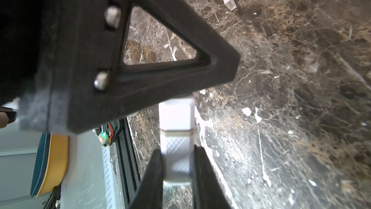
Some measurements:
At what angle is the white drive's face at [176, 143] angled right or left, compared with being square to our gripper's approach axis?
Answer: 0 deg
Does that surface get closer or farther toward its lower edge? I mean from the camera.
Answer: farther
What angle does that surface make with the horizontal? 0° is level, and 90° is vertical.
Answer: 55 deg
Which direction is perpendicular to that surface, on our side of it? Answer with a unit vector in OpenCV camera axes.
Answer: [0.04, 0.47, -0.88]
